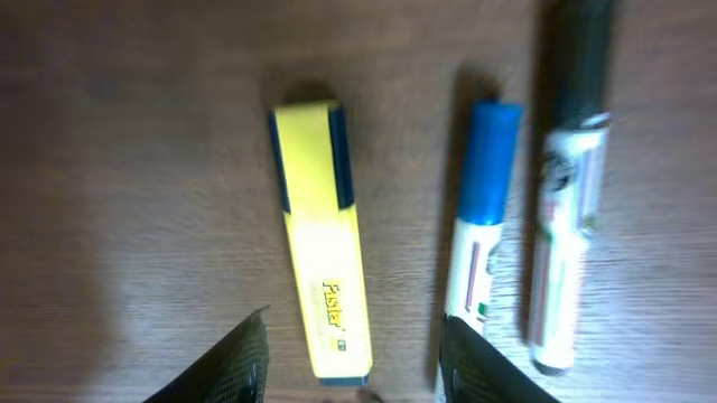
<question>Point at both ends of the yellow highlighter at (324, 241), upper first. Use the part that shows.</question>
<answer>(309, 103) and (341, 389)</answer>
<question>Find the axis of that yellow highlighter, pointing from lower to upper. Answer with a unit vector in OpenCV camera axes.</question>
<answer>x=-0.06, y=-0.92, z=-0.40</answer>
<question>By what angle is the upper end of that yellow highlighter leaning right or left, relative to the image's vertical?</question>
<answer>6 deg left</answer>
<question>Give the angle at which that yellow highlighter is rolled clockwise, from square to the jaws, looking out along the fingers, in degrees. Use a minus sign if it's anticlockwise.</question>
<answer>-4</answer>
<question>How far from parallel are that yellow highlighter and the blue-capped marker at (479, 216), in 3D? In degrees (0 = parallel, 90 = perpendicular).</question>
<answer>4 deg</answer>
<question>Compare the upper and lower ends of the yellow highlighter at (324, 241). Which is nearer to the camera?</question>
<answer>the upper end</answer>
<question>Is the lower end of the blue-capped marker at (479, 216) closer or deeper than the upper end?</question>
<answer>deeper</answer>
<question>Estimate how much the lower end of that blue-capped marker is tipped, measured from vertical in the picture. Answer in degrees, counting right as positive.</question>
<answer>-8</answer>
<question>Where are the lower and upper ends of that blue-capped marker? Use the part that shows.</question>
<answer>(462, 330) and (494, 102)</answer>
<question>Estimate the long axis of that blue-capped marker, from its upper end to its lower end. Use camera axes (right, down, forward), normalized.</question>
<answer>x=0.00, y=0.93, z=0.38</answer>
